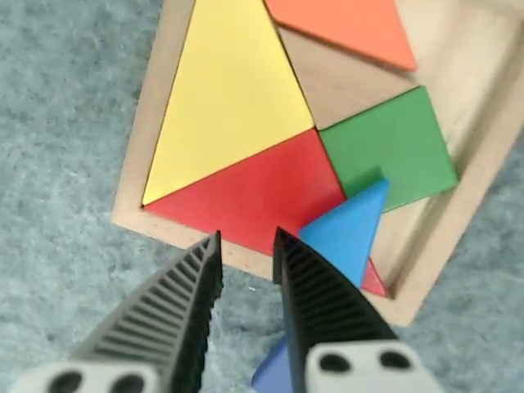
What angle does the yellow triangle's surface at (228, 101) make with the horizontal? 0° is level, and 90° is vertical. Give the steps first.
Normal (right, down, forward): x=-0.10, y=0.26, z=-0.96
Up: x=-0.10, y=0.28, z=-0.95
Result: 1°
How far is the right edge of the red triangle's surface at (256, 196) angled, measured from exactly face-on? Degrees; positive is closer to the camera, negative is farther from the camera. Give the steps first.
Normal (right, down, forward): x=-0.09, y=0.27, z=-0.96
Result: 6
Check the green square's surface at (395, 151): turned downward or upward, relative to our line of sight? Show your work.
Normal (right, down, forward): x=-0.09, y=0.26, z=-0.96
Result: Down
